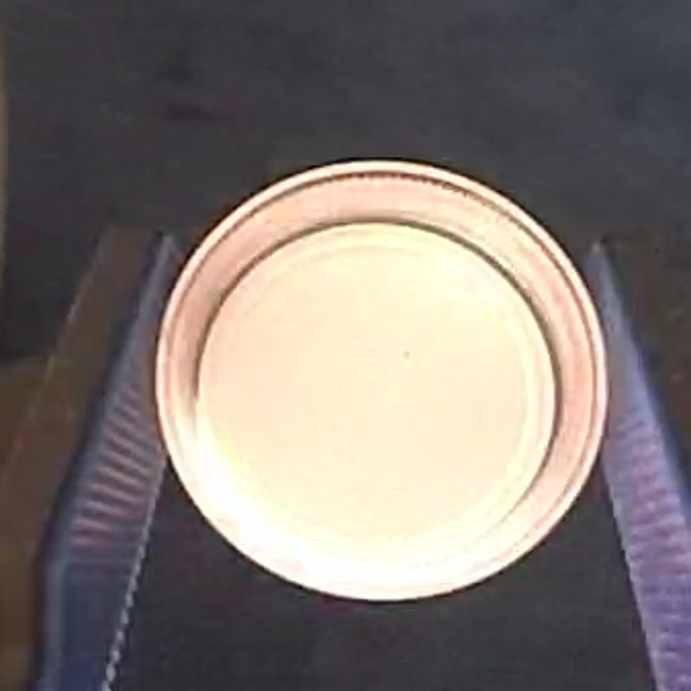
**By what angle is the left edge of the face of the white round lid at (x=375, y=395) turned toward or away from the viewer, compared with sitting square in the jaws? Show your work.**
Normal (right, down, forward): [-0.02, -0.08, -1.00]
Line between the fingertips: [1.00, 0.01, -0.02]
Result: 0 degrees.

